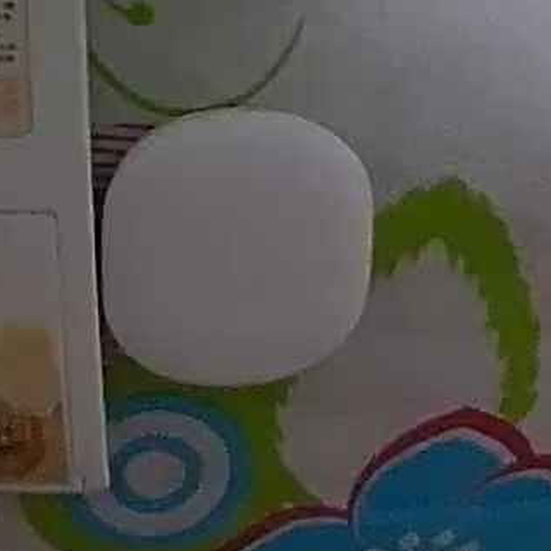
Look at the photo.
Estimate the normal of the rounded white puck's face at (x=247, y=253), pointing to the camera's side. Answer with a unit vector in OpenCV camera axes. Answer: [0.14, 0.32, -0.94]
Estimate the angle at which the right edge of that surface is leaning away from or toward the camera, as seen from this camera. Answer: Away from the camera by 7°.
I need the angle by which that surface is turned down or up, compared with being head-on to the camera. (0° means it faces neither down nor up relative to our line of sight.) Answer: Down by 18°.
